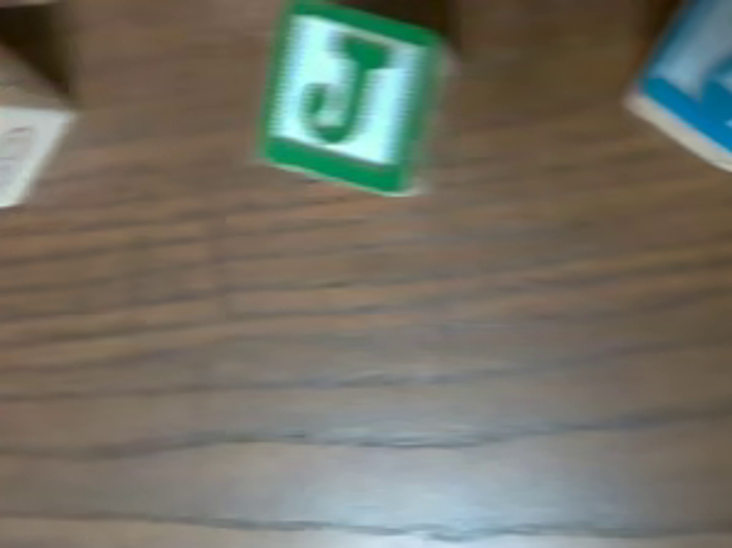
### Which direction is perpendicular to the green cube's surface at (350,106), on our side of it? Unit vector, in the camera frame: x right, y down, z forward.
(-0.22, 0.14, -0.97)

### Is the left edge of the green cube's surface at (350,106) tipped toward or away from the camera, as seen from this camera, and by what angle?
away by 13°

